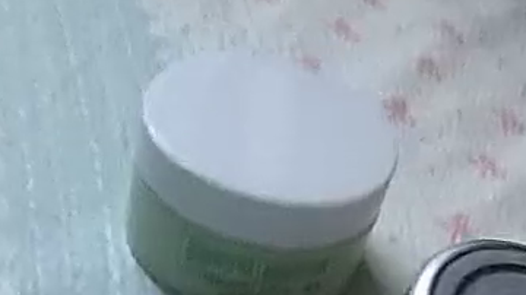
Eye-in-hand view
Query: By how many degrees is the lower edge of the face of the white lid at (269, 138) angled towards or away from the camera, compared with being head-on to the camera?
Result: 52° towards the camera
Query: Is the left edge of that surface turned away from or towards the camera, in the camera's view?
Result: towards the camera
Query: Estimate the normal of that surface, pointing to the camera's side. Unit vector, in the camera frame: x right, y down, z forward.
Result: x=0.21, y=-0.77, z=-0.60
